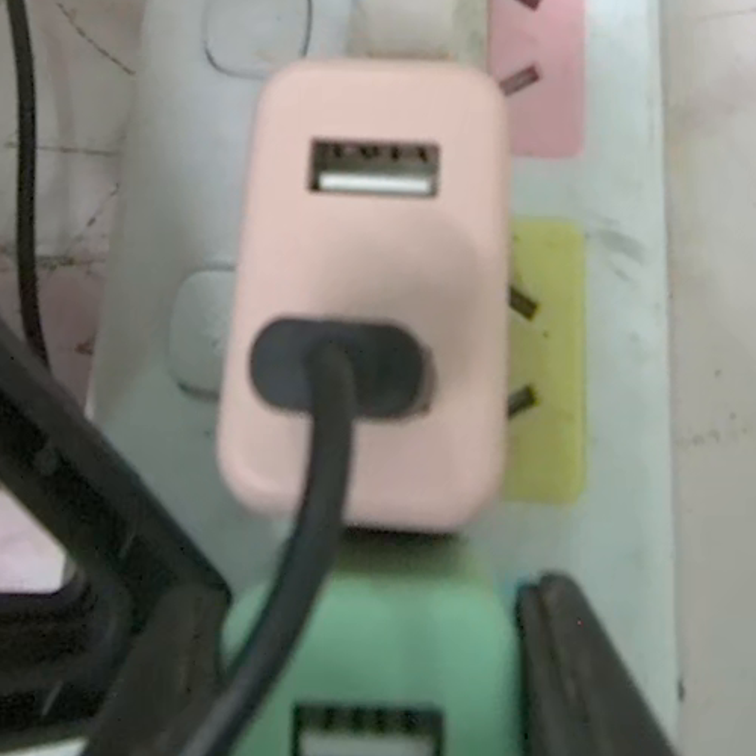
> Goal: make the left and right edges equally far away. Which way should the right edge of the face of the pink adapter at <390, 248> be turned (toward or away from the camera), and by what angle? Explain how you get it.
Normal (right, down, forward): x=-0.07, y=-0.12, z=-0.99
Result: Turn it away from the camera by 3 degrees.
